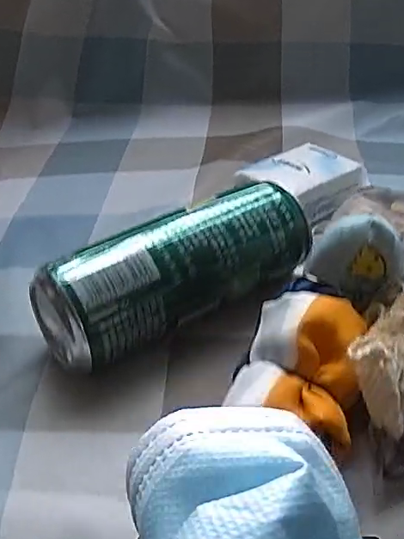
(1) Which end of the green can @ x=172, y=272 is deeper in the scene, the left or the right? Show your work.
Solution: Ends: left x=41, y=333; right x=305, y=216
Axis, right to left (right, down, forward): (-0.81, 0.36, -0.46)
Result: right
